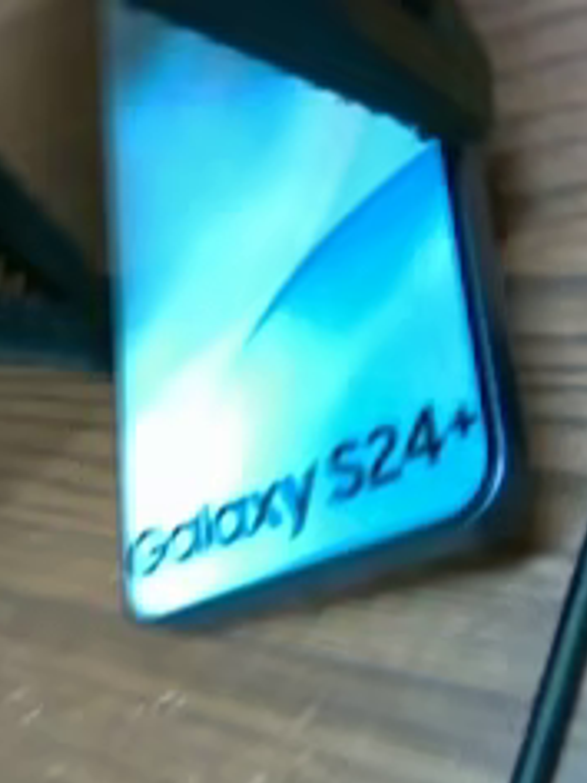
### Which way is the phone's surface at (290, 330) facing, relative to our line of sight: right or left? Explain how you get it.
Normal (right, down, forward): (-0.61, -0.32, -0.72)
Result: Left.

